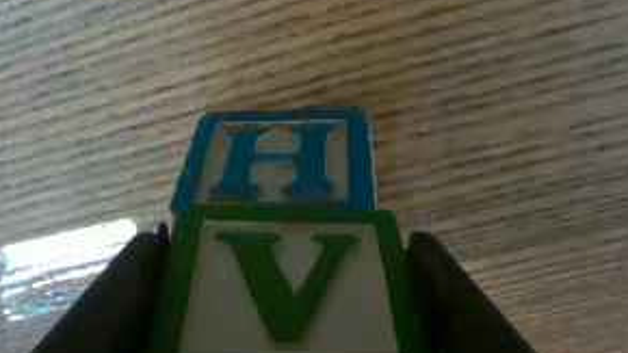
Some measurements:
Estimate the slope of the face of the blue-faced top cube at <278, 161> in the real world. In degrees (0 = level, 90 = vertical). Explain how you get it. Normal (right, down, forward): [0.01, -0.83, -0.56]
Up: [-0.01, 0.56, -0.83]
Result: 90 degrees.
